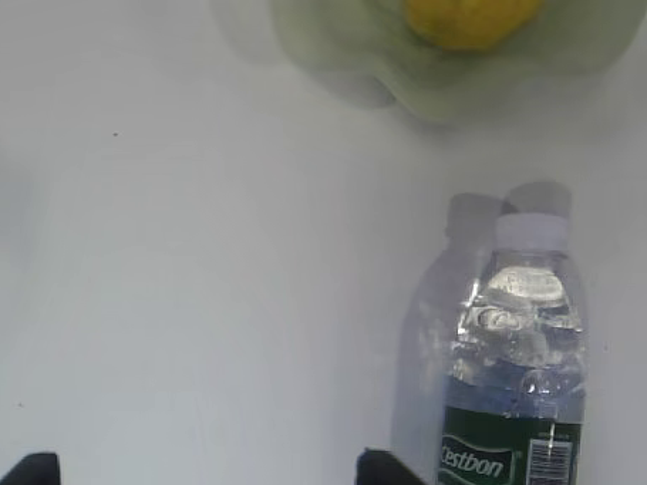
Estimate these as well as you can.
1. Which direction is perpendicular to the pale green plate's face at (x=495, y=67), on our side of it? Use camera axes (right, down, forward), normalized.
x=0.09, y=-0.03, z=-1.00
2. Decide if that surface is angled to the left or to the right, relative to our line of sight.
Right.
